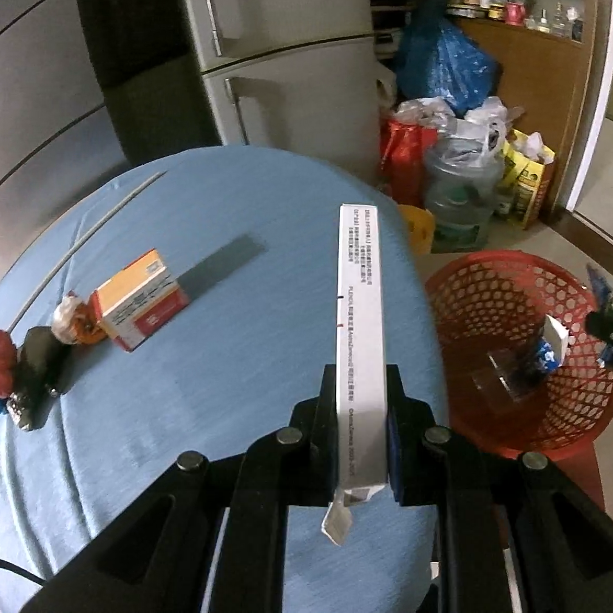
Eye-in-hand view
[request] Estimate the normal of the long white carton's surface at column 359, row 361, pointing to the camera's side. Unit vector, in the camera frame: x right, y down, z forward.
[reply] x=-0.07, y=-0.40, z=-0.92
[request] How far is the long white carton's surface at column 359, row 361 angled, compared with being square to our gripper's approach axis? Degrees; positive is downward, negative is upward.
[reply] -41
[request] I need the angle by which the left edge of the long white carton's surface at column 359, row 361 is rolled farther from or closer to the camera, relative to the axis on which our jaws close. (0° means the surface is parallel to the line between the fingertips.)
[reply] Closer by 3 degrees.
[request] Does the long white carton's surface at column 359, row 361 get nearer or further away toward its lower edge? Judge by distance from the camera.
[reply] Nearer.
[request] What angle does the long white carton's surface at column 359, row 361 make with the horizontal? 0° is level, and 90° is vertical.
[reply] 16 degrees.
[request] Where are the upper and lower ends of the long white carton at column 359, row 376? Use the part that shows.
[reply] column 361, row 203 and column 356, row 545
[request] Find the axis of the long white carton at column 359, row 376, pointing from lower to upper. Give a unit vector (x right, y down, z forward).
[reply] x=0.08, y=-0.93, z=0.37
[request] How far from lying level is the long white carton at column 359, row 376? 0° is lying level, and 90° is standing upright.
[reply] 14 degrees.
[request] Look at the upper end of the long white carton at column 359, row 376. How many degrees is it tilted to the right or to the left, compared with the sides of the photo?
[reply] Right by 1 degree.
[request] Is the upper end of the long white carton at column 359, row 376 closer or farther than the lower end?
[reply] Farther.
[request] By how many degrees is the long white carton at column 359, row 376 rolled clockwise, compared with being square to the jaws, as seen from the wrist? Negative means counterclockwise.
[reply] 1
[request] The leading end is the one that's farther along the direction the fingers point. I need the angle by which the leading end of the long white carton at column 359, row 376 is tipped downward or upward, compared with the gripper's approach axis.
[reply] Up by 50 degrees.
